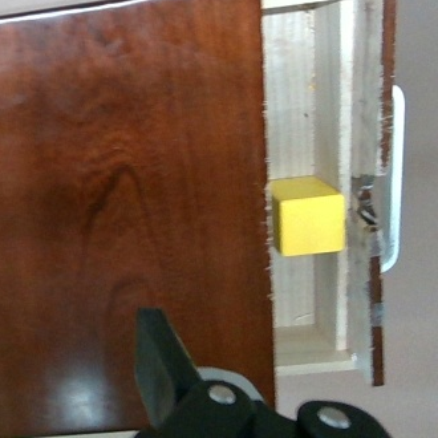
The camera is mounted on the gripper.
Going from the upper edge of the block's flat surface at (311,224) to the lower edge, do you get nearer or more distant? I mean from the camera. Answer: more distant
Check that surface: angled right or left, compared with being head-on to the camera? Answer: right
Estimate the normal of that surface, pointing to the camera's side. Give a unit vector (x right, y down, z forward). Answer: (0.27, 0.37, -0.89)
